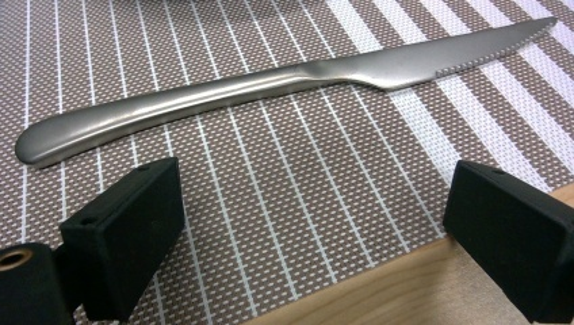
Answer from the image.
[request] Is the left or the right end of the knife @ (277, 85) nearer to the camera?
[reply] left
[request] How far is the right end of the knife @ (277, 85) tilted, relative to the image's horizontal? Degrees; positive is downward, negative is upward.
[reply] -11
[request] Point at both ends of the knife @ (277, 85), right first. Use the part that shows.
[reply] (555, 33) and (8, 138)
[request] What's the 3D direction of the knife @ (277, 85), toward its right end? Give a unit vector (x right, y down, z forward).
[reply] [0.97, -0.22, 0.13]
